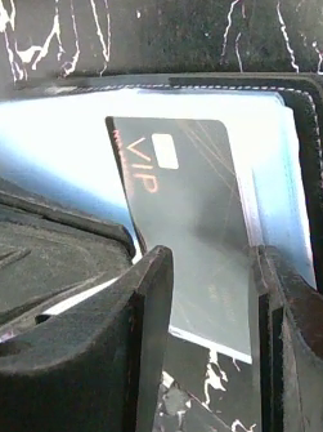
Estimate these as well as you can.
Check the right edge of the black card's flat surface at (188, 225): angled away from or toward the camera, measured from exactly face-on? Toward
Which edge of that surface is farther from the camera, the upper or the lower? Lower
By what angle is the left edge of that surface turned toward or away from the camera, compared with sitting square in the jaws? Away by 37°
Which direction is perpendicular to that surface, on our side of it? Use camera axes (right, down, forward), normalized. x=-0.68, y=0.43, z=-0.60
